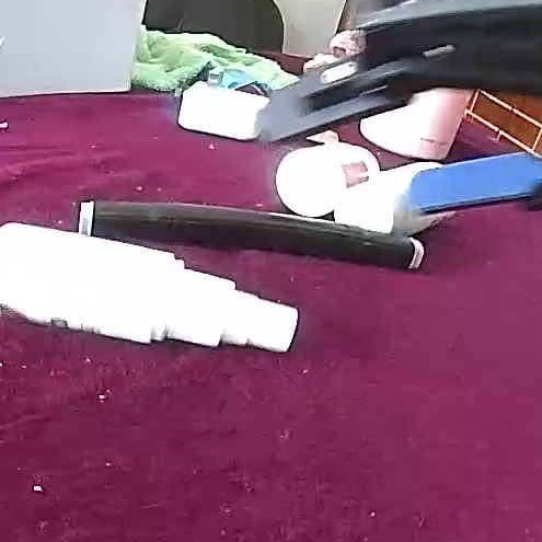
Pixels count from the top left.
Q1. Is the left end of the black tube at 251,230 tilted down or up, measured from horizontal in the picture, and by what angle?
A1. Up by 6°.

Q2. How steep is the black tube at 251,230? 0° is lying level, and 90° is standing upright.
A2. 1°.

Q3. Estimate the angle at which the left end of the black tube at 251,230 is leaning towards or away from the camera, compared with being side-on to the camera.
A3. Towards the camera by 13°.

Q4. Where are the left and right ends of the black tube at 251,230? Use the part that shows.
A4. 78,219 and 422,257

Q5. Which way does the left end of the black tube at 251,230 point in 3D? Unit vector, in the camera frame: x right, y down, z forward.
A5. [-0.96, -0.11, -0.25]

